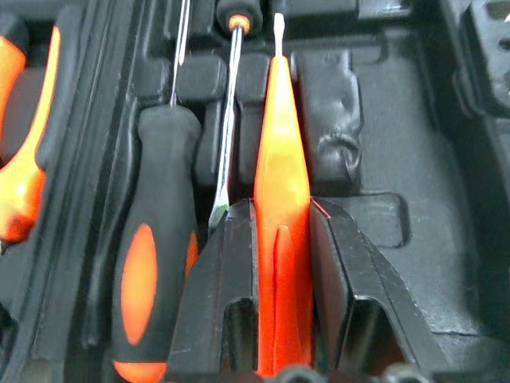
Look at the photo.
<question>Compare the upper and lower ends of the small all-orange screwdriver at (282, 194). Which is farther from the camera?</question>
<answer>the upper end</answer>
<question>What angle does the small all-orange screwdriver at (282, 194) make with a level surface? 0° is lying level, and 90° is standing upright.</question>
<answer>0 degrees</answer>
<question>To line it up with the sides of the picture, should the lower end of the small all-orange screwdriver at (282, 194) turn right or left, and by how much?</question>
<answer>turn it 2 degrees left</answer>
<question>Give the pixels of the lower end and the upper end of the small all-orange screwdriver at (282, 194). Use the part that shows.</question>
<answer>(287, 376) and (277, 14)</answer>
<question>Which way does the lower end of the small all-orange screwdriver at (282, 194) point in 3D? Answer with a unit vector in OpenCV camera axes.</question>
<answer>x=0.00, y=0.95, z=-0.32</answer>
